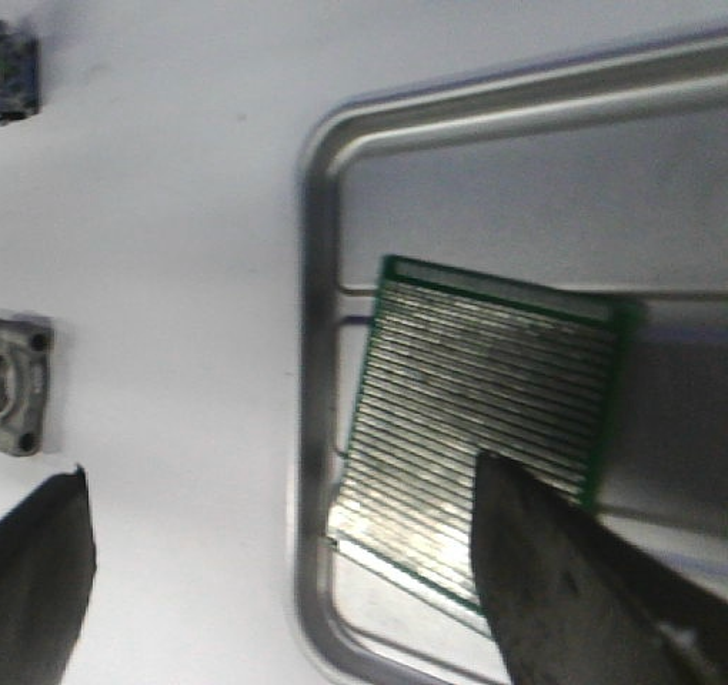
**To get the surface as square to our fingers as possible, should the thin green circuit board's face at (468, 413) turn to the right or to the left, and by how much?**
Turn it 41 degrees right

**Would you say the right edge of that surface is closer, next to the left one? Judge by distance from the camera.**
Yes

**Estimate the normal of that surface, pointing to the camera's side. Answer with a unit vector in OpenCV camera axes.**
x=-0.52, y=-0.02, z=-0.85

